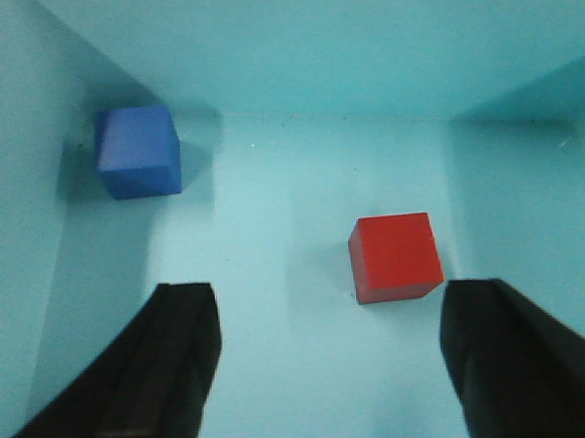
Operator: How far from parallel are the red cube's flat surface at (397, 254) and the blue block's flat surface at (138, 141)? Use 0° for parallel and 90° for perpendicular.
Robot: 2 deg.
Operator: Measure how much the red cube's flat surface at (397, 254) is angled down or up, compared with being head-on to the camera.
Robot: Up by 18 deg.
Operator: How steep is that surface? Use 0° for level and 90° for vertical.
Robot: 2 deg.
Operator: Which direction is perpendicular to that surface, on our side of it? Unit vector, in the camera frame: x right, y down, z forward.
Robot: [0.03, -0.37, -0.93]
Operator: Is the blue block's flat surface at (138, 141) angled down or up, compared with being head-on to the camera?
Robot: Up.
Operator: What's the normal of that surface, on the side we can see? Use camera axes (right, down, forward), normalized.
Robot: [0.05, -0.35, -0.94]
